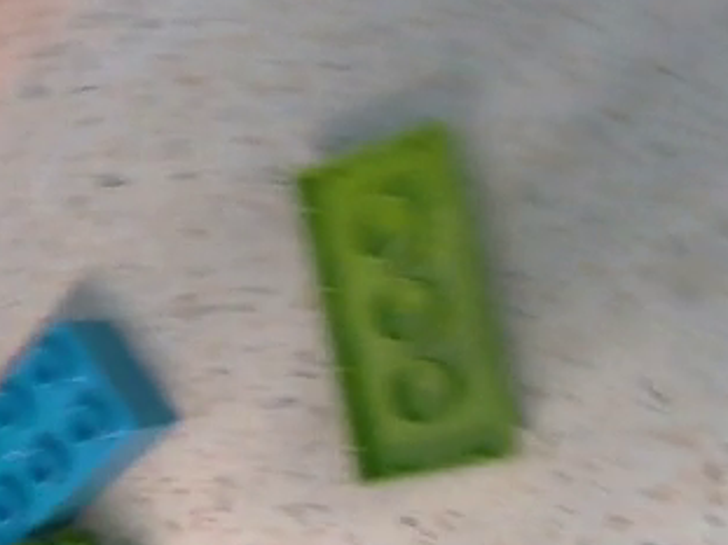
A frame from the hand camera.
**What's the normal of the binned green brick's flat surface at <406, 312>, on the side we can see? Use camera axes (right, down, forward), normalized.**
x=-0.39, y=-0.01, z=-0.92

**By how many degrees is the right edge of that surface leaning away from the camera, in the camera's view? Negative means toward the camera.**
-20

